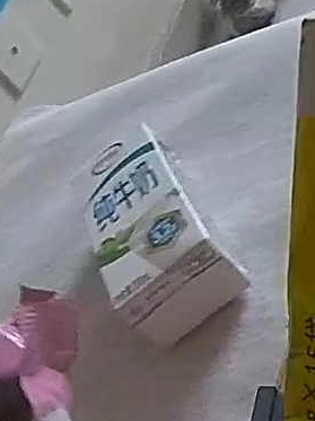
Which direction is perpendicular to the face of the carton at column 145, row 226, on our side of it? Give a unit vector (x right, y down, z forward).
(-0.58, -0.56, -0.59)
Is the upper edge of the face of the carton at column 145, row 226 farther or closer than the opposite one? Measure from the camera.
farther
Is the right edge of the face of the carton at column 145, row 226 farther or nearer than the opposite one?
nearer
